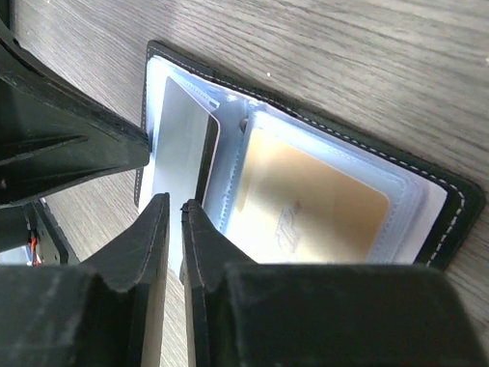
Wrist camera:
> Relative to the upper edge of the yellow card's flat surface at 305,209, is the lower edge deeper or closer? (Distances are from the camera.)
deeper
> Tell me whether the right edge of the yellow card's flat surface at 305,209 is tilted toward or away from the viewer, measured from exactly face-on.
toward the viewer
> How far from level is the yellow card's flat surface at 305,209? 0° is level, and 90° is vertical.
4 degrees
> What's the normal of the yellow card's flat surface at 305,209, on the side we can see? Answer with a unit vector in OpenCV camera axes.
x=-0.65, y=0.21, z=-0.73
